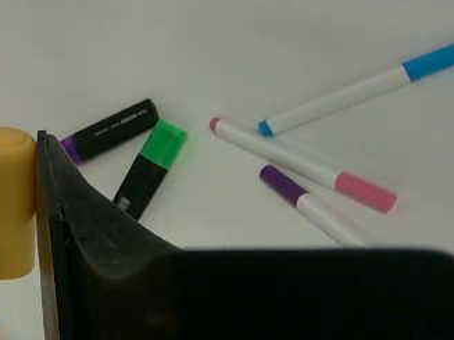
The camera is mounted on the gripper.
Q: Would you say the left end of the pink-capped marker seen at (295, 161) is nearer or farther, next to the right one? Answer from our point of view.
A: Farther
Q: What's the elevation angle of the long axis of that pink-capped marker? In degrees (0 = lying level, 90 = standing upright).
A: 1 degree
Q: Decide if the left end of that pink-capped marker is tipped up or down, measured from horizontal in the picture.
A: Up
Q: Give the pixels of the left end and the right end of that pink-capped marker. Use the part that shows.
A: (210, 123) and (394, 206)
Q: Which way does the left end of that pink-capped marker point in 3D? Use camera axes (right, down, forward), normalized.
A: x=-0.80, y=-0.41, z=0.43
